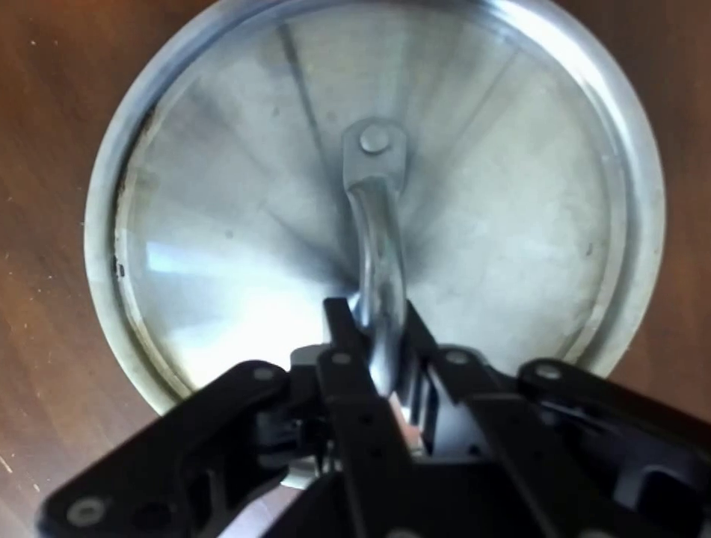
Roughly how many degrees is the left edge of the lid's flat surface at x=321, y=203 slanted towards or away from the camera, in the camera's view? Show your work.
Normal (right, down, forward): x=0.11, y=0.33, z=-0.94
Result: 3° towards the camera
